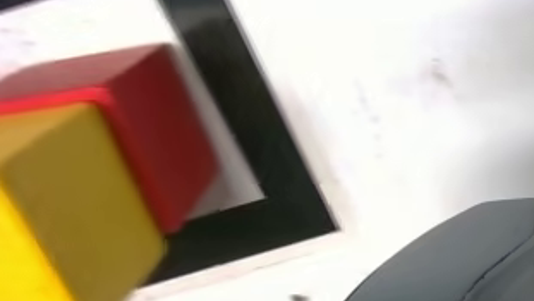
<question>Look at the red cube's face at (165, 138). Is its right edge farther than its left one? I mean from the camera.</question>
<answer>Yes.</answer>
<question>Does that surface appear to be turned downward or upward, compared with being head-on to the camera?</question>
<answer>Upward.</answer>
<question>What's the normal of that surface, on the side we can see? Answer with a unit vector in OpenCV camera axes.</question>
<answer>(0.92, -0.23, -0.32)</answer>
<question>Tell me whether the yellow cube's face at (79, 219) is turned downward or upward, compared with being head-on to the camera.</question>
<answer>Upward.</answer>
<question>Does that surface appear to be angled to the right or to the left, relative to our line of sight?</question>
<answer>To the right.</answer>
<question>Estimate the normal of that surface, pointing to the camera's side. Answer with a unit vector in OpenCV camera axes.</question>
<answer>(0.91, -0.19, -0.37)</answer>
